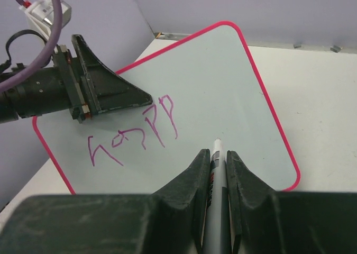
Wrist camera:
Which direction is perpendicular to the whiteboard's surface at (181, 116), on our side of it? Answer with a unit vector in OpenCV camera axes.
x=-0.22, y=0.14, z=-0.97

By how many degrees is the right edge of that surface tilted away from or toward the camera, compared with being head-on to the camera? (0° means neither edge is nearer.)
toward the camera by 12 degrees

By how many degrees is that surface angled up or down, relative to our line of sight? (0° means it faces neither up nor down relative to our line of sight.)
down by 5 degrees

